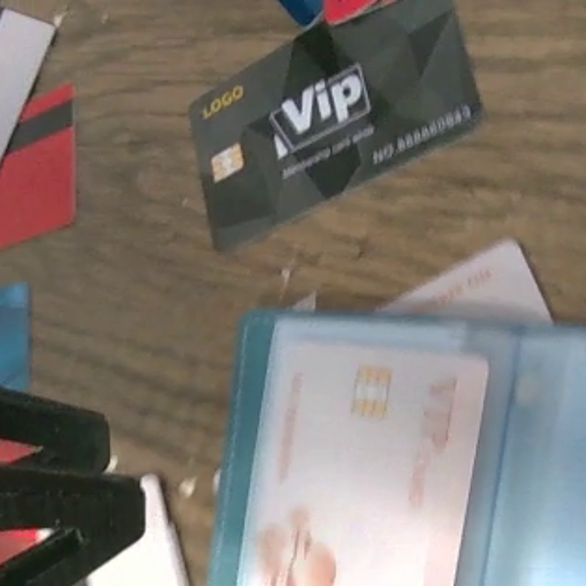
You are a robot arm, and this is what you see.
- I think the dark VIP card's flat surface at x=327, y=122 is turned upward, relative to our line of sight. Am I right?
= yes
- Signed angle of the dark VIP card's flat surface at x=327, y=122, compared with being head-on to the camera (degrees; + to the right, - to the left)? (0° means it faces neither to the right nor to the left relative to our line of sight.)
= -31
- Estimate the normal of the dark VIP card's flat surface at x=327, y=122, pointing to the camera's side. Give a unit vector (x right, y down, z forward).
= (-0.50, -0.25, -0.83)
